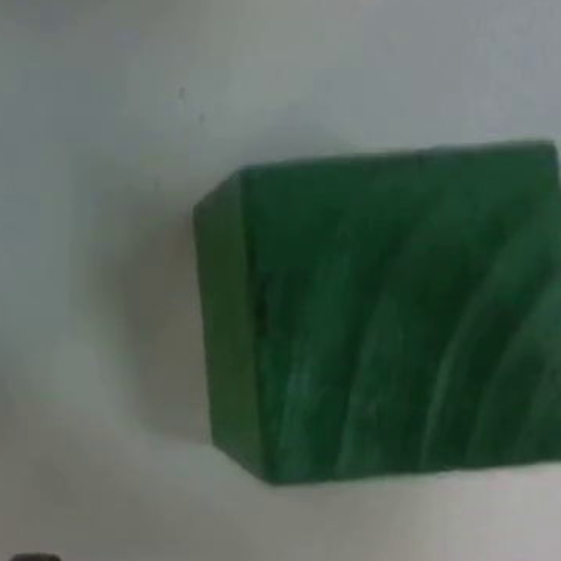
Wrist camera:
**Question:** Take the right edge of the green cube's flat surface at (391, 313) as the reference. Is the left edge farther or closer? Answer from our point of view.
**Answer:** Closer

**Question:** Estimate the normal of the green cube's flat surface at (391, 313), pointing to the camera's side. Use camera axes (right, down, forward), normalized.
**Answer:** [0.23, -0.03, -0.97]

